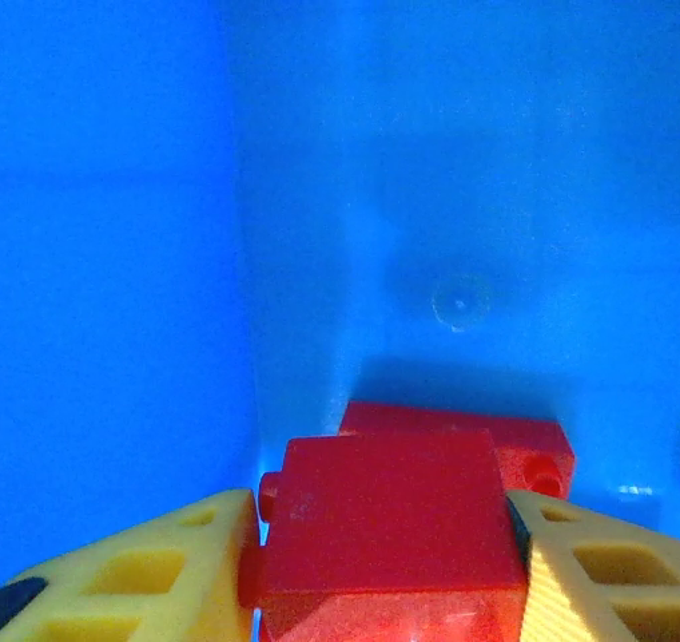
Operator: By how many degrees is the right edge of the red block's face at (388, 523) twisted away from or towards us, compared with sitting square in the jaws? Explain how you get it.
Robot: Normal (right, down, forward): [-0.07, -0.82, -0.57]
Line between the fingertips: [1.00, -0.01, -0.07]
Result: Towards us by 1°
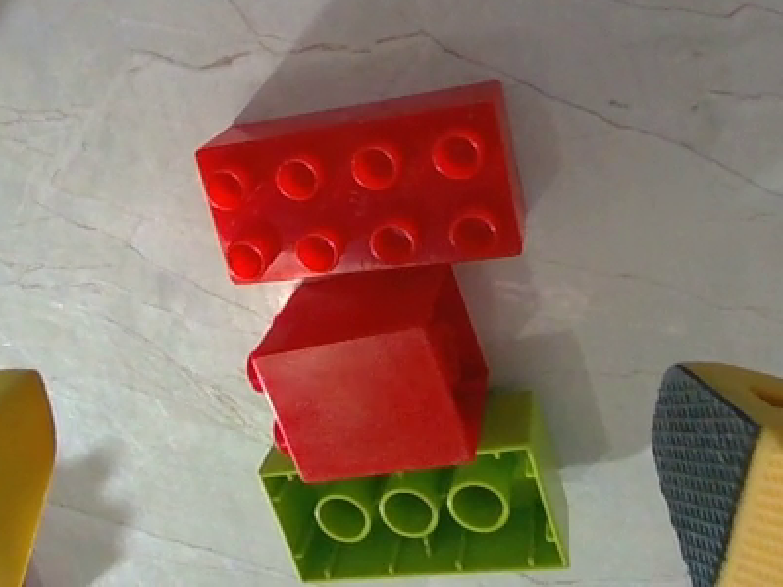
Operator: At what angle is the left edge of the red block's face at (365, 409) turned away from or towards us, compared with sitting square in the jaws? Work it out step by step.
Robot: Normal (right, down, forward): [-0.15, 0.51, -0.85]
Line between the fingertips: [1.00, -0.02, 0.05]
Result: Away from us by 12°
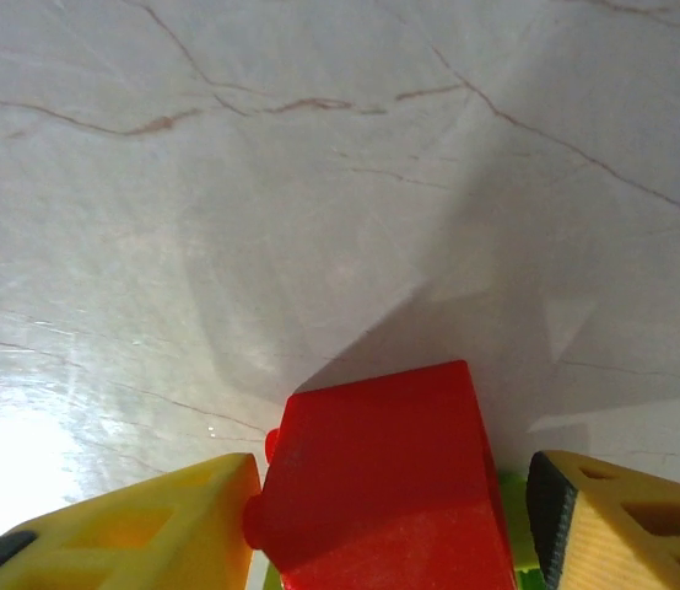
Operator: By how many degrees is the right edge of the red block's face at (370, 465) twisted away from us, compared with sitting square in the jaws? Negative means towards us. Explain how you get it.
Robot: Normal (right, down, forward): [-0.30, -0.83, -0.47]
Line between the fingertips: [0.99, -0.01, -0.11]
Result: -14
